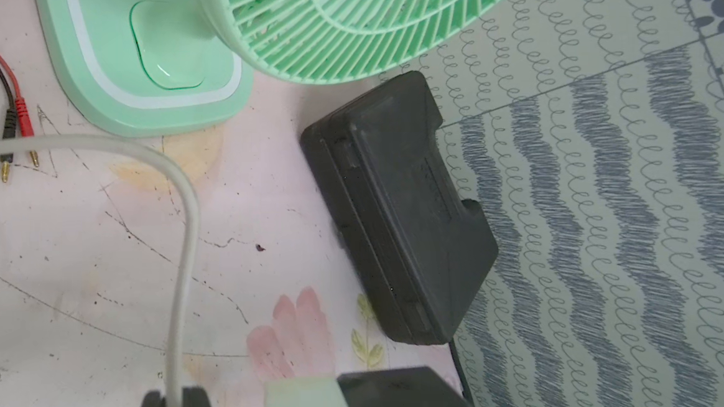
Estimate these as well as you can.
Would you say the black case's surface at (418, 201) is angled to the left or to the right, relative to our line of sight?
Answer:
Right.
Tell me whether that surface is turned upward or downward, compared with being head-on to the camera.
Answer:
Up.
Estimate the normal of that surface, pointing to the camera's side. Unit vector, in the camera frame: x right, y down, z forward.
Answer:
x=0.82, y=-0.19, z=-0.54
